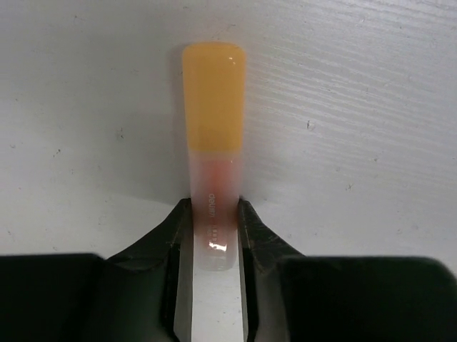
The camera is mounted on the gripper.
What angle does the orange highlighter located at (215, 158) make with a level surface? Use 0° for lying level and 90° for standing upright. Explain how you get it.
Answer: Ends: upper (214, 42); lower (216, 270)
Axis, lower to upper (right, down, forward): x=0.02, y=-0.87, z=-0.50
Up: x=-0.03, y=0.47, z=-0.88
Result: 2 degrees
